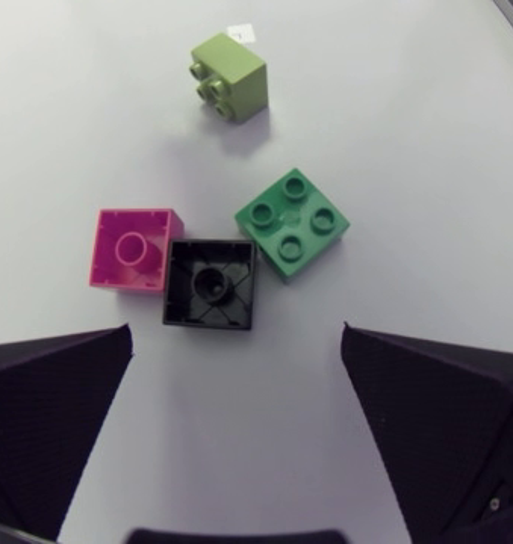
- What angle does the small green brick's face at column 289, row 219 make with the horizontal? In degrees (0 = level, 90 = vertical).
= 2 degrees
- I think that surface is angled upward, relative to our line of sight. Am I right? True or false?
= true
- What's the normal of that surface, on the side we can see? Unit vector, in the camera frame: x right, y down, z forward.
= [-0.04, -0.14, -0.99]
